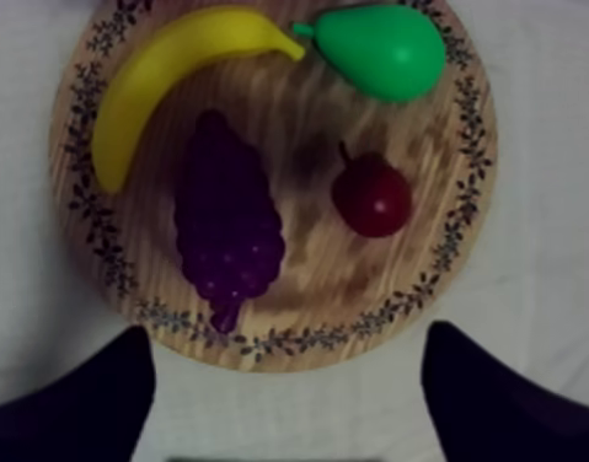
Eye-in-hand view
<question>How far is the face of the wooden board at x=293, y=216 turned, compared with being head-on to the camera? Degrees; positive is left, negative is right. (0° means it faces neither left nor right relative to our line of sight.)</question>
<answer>-12</answer>
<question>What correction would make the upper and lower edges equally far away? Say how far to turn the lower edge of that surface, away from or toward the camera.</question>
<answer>turn it toward the camera by 7 degrees</answer>
